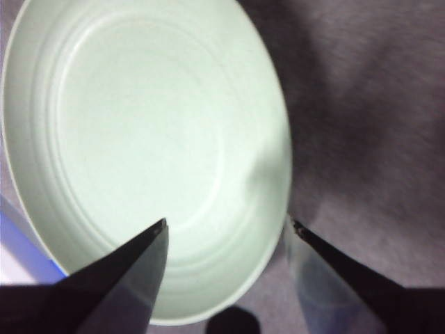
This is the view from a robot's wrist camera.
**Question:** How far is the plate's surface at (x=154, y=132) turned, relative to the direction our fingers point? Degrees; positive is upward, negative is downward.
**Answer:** 9

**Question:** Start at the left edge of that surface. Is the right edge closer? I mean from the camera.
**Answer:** Yep

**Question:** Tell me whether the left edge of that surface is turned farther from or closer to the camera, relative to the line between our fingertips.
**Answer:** Farther

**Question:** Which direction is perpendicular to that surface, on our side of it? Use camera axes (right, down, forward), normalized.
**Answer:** [-0.47, 0.18, -0.86]

